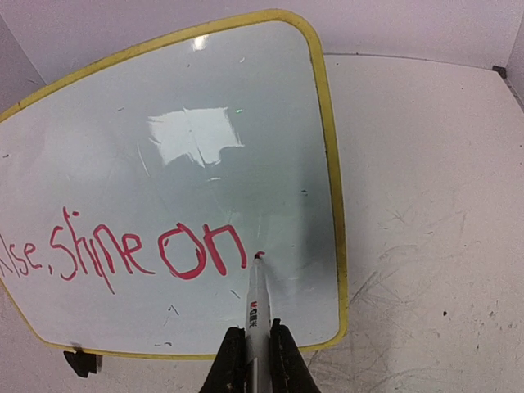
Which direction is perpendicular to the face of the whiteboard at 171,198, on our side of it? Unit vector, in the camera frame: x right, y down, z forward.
[-0.05, 0.34, -0.94]
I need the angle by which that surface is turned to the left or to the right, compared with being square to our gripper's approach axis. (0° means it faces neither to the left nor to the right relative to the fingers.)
left by 4 deg
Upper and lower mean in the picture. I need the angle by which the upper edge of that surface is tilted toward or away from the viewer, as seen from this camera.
toward by 22 deg
